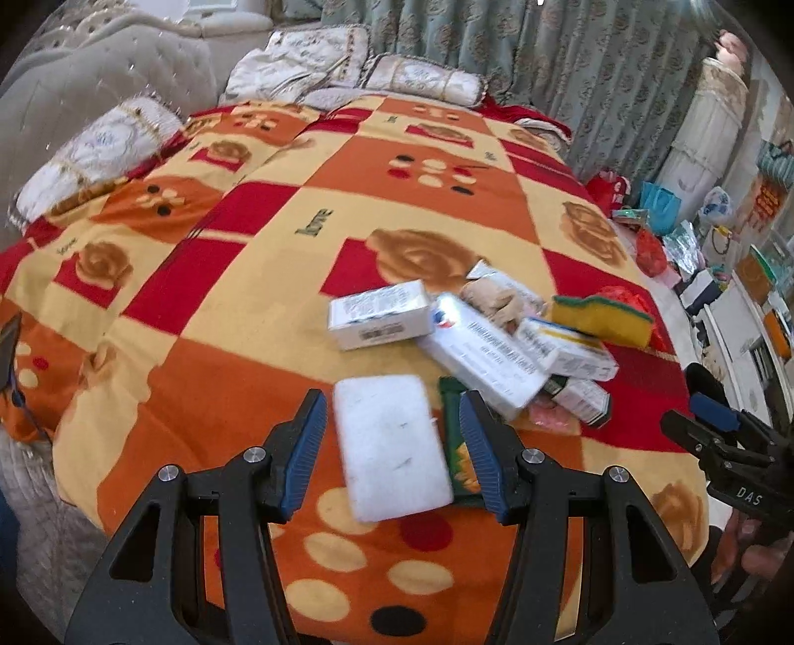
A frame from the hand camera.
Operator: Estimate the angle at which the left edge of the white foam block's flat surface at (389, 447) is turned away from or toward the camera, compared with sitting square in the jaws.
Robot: 11 degrees toward.
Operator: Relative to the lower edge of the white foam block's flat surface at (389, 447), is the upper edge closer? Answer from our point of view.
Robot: No.
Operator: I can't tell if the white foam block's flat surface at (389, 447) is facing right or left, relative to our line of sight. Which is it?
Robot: Right.
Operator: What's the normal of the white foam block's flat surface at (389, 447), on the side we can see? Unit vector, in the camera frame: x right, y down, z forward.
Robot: x=0.22, y=-0.59, z=-0.77
